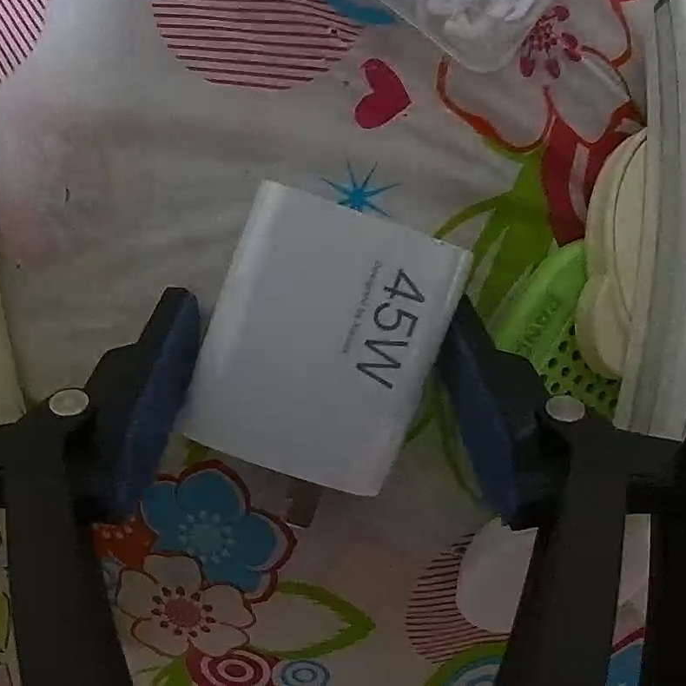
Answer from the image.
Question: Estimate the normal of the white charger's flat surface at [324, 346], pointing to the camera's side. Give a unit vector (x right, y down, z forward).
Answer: [0.06, 0.15, -0.99]

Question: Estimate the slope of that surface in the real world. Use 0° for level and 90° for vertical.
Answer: 3°.

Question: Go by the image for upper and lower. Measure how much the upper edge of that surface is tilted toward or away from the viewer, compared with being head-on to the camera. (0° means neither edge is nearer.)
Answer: 9° toward.

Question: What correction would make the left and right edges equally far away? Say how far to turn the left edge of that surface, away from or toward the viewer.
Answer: Turn it 2° away from the viewer.

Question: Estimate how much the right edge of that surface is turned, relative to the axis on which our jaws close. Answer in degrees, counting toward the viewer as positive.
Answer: 1

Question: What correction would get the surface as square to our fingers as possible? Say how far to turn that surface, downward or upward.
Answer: Turn it 26° down.

